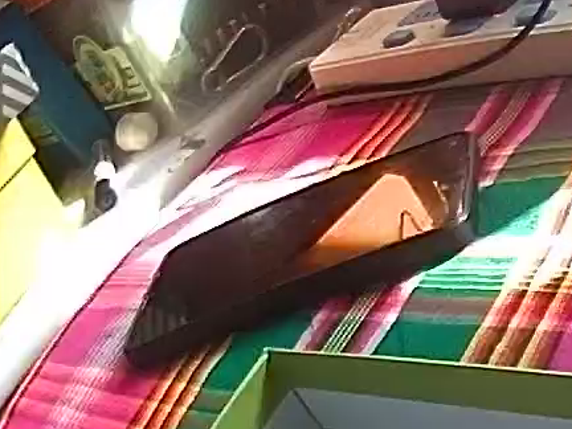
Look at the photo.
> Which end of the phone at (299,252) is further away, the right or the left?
The left end.
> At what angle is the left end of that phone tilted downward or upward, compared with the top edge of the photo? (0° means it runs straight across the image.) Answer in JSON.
{"direction": "down", "degrees": 23}
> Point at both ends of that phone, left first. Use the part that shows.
(118,335) and (487,181)
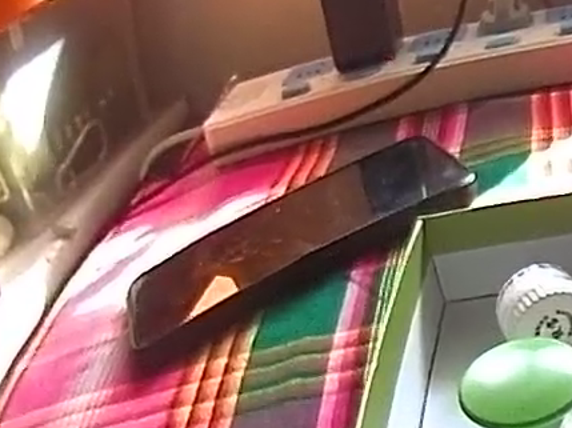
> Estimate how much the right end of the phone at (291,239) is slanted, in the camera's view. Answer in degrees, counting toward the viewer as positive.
-4
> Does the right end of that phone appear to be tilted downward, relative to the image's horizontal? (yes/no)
No.
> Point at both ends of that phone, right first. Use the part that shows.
(467,156) and (125,336)
